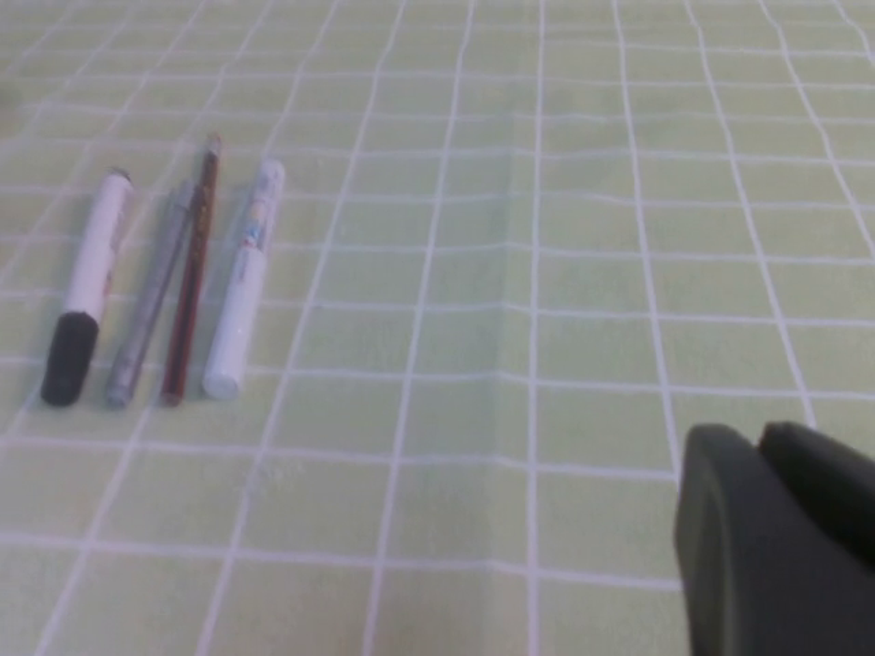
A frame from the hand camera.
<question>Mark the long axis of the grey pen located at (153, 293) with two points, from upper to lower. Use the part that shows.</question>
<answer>(192, 181) and (114, 406)</answer>
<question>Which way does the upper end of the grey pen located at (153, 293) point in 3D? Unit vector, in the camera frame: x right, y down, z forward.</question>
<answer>x=-0.03, y=-0.67, z=0.74</answer>
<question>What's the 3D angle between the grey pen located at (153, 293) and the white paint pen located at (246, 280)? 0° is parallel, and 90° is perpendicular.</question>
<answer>4 degrees</answer>
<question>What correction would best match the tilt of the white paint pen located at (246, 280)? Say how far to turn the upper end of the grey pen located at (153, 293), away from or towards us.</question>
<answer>Turn it towards us by 4 degrees</answer>
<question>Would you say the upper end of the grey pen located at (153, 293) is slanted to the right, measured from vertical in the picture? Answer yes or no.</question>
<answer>Yes</answer>
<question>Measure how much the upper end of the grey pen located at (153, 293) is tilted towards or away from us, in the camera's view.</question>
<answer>Away by 48 degrees</answer>
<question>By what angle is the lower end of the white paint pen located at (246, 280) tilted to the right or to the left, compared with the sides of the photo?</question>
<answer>Left by 13 degrees</answer>
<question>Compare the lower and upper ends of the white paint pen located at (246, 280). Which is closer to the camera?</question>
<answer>Lower</answer>
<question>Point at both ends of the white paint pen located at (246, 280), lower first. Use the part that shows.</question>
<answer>(218, 399) and (275, 160)</answer>
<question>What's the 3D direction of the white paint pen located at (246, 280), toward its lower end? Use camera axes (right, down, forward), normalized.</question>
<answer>x=0.00, y=0.72, z=-0.69</answer>
